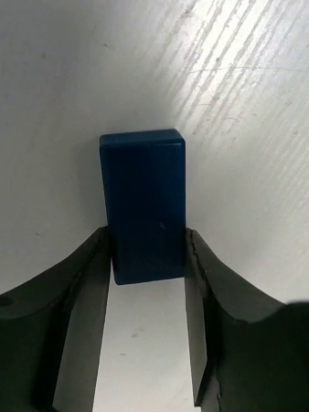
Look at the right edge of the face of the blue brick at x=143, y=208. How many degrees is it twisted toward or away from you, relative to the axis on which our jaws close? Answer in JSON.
{"direction": "away", "degrees": 8}
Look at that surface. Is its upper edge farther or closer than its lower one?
Closer.
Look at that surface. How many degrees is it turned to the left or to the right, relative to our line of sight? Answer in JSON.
{"direction": "right", "degrees": 5}
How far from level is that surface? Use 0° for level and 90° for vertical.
3°.
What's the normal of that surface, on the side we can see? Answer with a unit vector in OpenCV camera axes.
(0.10, 0.47, -0.87)
